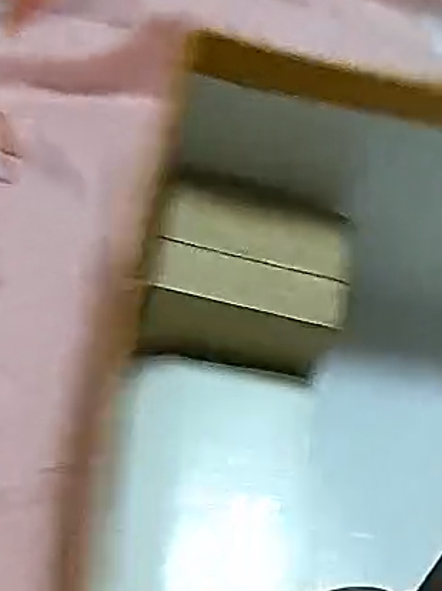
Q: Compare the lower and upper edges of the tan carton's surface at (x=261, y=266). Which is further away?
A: upper
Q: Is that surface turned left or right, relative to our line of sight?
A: right
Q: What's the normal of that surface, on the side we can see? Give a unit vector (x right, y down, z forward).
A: [0.16, -0.50, -0.85]
